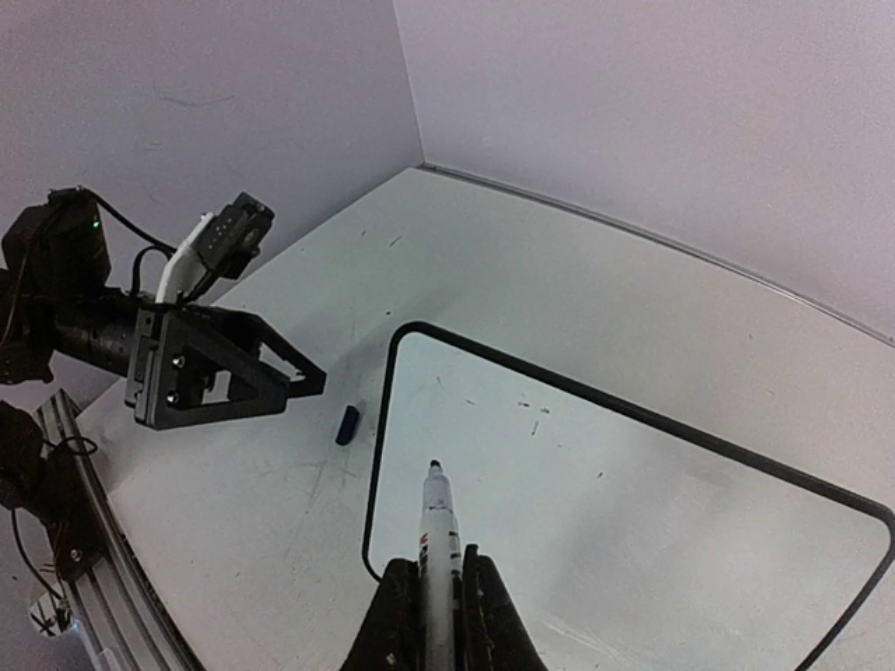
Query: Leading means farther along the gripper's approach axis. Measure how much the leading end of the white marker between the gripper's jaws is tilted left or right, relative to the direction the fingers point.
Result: 0 degrees
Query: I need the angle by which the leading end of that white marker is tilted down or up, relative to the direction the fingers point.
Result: down by 15 degrees
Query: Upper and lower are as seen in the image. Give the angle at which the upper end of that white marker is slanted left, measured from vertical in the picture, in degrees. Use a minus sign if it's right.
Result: 0
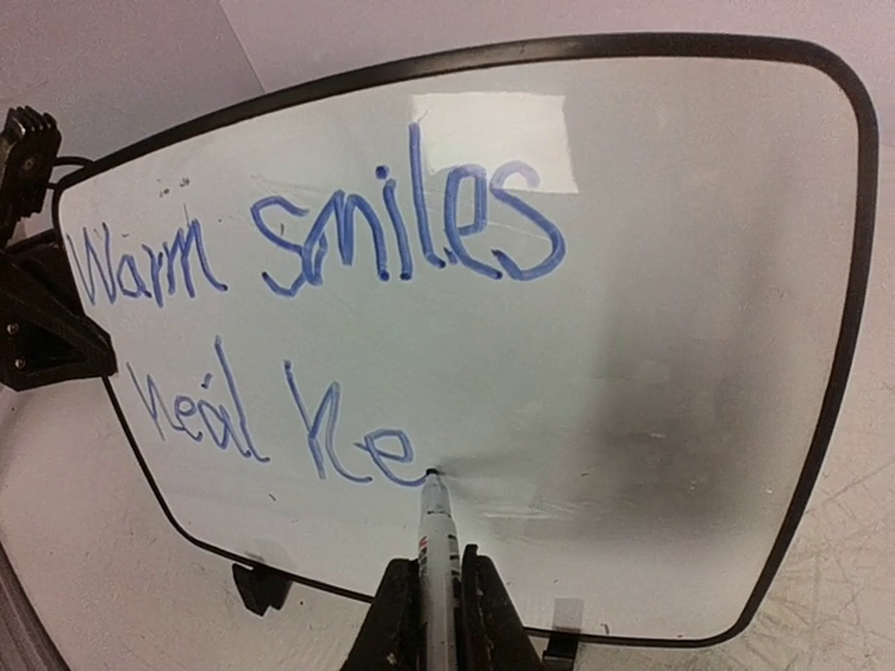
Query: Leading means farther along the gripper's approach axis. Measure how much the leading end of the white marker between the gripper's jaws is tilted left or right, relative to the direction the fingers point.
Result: left by 1 degree
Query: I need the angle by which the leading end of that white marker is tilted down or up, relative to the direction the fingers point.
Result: down by 24 degrees
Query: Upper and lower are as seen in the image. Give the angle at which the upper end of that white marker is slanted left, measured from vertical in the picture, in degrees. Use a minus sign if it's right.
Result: 2
